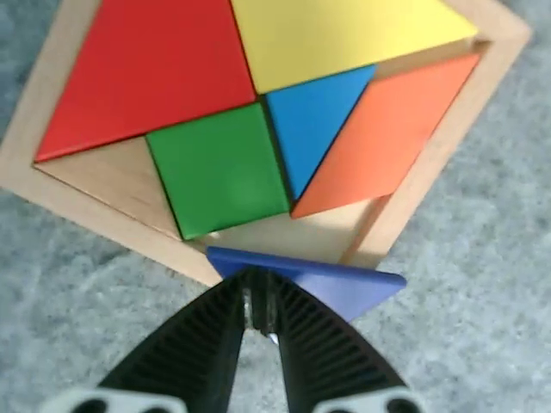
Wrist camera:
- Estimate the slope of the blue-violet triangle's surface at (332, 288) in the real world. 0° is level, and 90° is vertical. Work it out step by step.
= Normal (right, down, forward): (-0.08, 0.39, -0.92)
Up: (0.05, 0.24, -0.97)
Result: 12°
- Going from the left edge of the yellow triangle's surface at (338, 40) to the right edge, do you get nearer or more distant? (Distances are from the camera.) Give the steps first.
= Normal (right, down, forward): (0.08, 0.23, -0.97)
Result: more distant
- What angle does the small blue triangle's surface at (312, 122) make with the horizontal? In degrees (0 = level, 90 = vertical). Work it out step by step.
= Normal (right, down, forward): (0.07, 0.25, -0.97)
Up: (0.05, 0.24, -0.97)
Result: 1°
